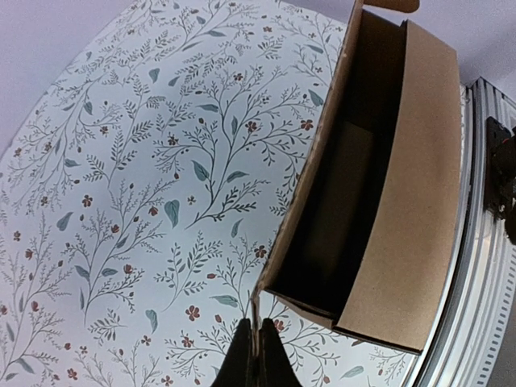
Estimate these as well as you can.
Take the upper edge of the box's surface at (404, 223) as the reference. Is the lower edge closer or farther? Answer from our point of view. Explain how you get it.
Normal (right, down, forward): [0.09, -0.27, -0.96]
Result: Closer.
